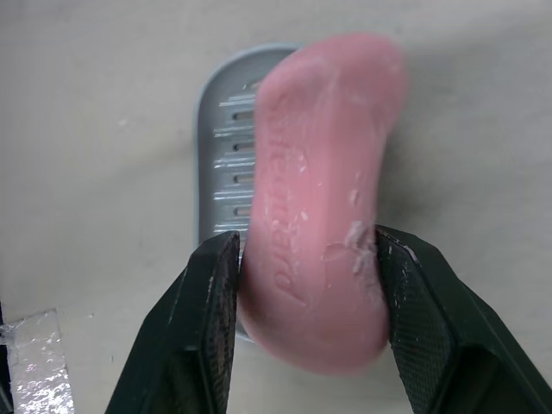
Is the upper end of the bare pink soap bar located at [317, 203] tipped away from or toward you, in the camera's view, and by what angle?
7° away
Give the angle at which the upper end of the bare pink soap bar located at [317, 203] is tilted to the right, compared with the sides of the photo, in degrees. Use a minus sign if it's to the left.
3
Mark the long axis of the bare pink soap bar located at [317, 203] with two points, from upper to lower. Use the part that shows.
[326, 33] and [308, 371]
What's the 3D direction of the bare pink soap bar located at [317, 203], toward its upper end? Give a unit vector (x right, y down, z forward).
x=0.06, y=-0.99, z=0.08
